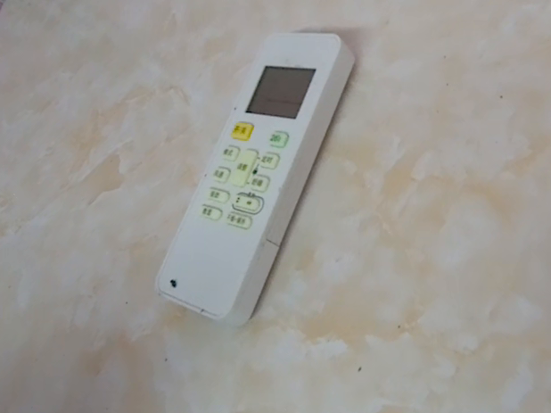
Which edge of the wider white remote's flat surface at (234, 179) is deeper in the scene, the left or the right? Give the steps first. Normal (right, down, forward): [-0.63, -0.39, -0.67]
Result: Left.
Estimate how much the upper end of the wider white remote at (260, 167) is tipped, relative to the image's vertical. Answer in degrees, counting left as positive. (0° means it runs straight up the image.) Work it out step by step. Ends: upper (320, 26); lower (199, 313)
Result: -23
